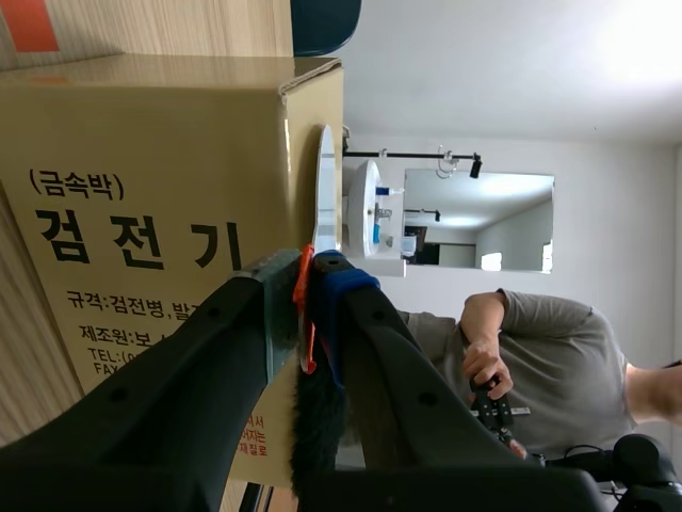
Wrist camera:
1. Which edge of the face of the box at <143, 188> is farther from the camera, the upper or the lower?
the lower edge
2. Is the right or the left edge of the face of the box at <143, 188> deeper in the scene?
the left edge
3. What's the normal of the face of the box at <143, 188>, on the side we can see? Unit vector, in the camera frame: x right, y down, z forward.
(-0.18, 0.47, -0.87)
